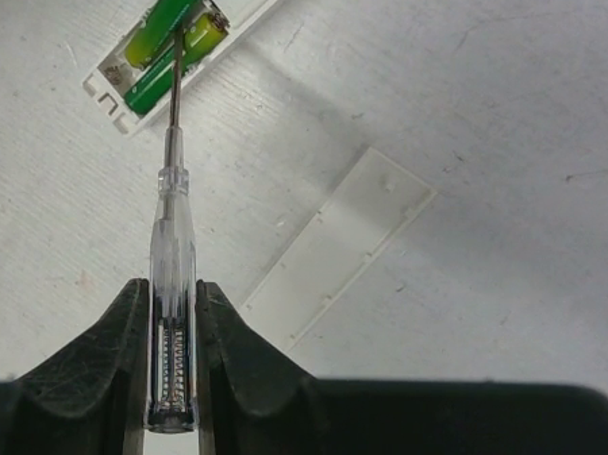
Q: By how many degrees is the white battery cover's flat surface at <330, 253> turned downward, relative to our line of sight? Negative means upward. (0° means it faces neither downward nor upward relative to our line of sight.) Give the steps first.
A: Normal (right, down, forward): [-0.15, 0.42, -0.89]
Result: 28
